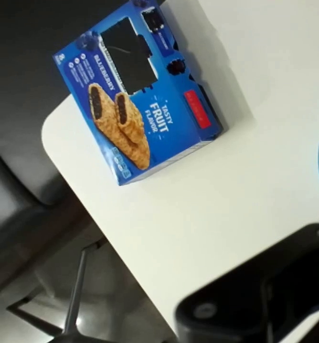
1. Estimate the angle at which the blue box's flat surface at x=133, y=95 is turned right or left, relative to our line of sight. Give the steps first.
Normal (right, down, forward): [-0.58, 0.17, -0.80]
Result: 39° left
